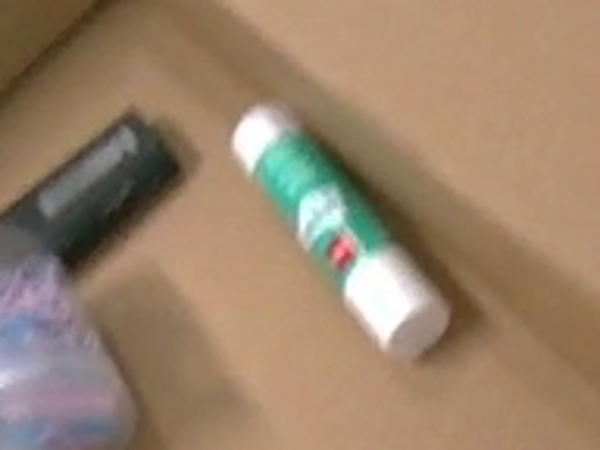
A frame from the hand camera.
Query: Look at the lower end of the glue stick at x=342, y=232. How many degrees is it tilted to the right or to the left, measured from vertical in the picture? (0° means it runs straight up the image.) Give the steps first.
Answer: Ends: lower x=430, y=347; upper x=249, y=112
Result: Right by 38°.
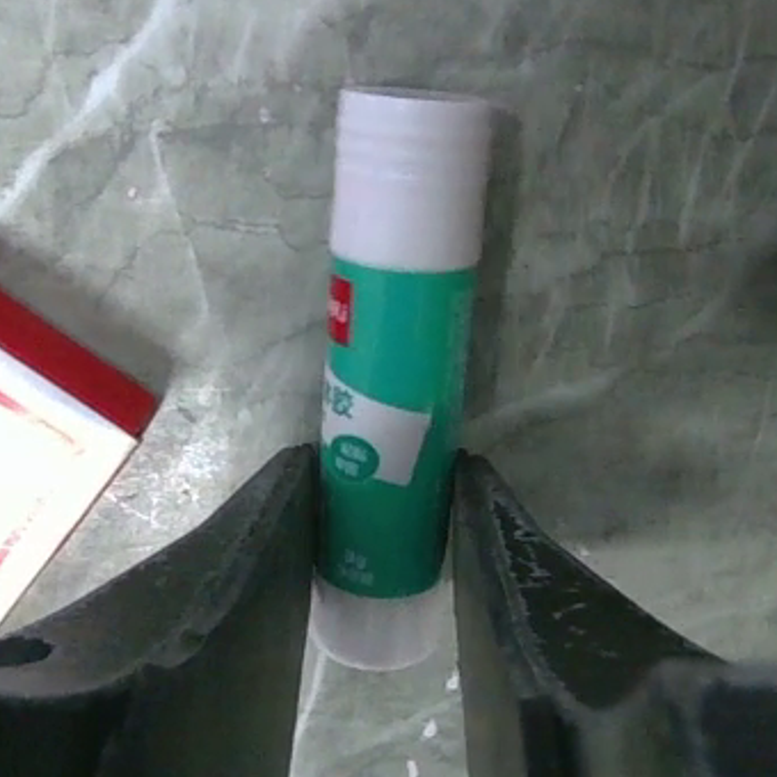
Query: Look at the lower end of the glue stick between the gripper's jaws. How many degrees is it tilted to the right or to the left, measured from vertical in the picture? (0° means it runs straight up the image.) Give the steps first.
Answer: Ends: lower x=371, y=669; upper x=423, y=91
Result: Left by 5°.
